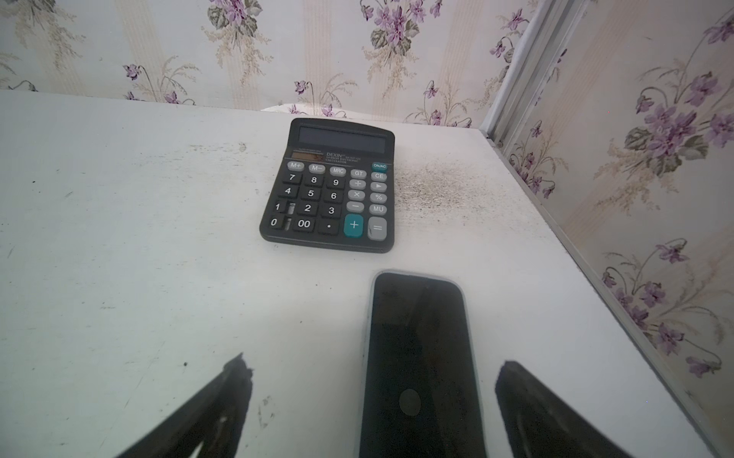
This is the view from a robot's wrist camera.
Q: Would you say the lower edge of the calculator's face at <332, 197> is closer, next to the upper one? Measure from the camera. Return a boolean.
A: true
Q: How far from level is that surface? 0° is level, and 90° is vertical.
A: 8 deg
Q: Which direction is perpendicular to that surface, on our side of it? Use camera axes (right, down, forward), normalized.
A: x=0.08, y=-0.57, z=-0.82
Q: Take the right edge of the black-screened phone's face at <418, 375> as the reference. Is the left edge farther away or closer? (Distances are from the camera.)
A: closer
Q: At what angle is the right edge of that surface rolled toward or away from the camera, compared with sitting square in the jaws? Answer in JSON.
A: {"direction": "away", "degrees": 5}
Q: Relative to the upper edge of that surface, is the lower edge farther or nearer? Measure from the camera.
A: nearer
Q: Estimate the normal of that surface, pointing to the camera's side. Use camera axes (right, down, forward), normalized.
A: x=0.08, y=-0.68, z=-0.73
